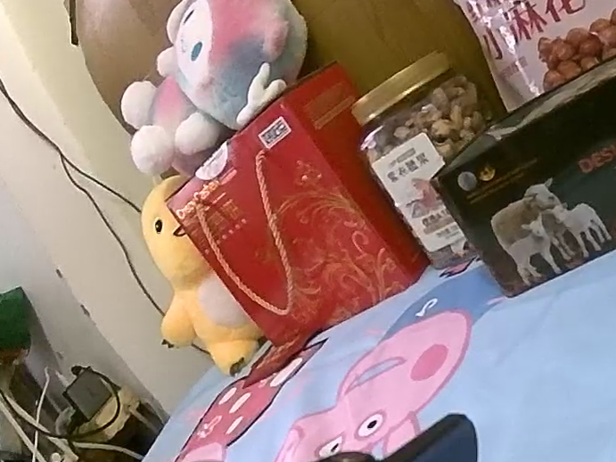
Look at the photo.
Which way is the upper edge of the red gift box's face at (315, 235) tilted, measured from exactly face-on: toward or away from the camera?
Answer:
Toward
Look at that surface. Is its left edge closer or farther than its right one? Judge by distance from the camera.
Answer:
Farther
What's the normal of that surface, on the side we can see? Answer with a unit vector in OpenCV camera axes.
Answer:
x=-0.47, y=0.46, z=-0.75
